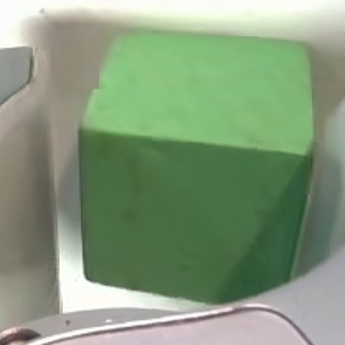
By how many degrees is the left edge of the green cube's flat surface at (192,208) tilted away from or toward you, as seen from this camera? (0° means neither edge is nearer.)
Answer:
away from me by 8°
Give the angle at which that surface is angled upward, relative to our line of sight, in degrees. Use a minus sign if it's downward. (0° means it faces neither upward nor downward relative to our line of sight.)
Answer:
-33
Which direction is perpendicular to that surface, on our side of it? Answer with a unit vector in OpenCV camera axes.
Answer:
x=-0.14, y=0.50, z=-0.85
